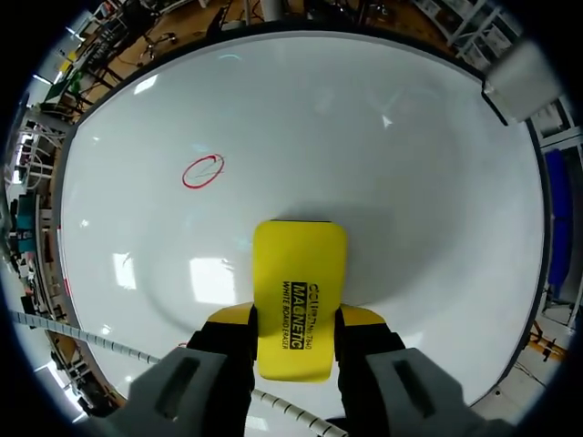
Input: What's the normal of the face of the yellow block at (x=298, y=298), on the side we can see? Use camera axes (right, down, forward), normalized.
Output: (-0.02, -0.12, -0.99)
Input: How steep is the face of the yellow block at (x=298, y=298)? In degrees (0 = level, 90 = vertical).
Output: 7 degrees
